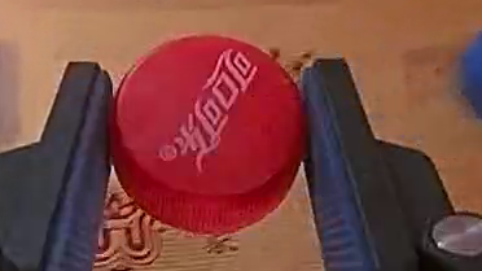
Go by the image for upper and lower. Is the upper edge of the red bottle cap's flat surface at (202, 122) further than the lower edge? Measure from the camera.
Yep
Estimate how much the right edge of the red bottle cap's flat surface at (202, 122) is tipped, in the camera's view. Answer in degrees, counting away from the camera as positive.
1
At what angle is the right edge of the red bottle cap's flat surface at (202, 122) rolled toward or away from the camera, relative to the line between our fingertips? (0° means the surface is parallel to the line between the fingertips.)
Away from the camera by 1 degree
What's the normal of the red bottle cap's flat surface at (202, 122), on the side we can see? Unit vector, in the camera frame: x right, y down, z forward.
[0.06, -0.47, -0.88]
